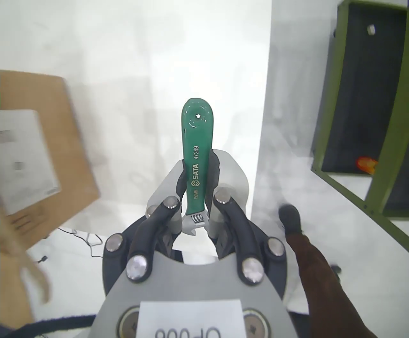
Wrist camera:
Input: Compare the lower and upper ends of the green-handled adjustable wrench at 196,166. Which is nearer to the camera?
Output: upper
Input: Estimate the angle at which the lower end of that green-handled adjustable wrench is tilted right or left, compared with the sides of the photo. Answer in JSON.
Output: {"direction": "left", "degrees": 1}
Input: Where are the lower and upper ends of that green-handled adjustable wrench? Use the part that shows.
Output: 195,235 and 197,98
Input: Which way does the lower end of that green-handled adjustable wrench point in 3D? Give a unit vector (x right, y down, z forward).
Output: x=-0.04, y=0.81, z=0.59
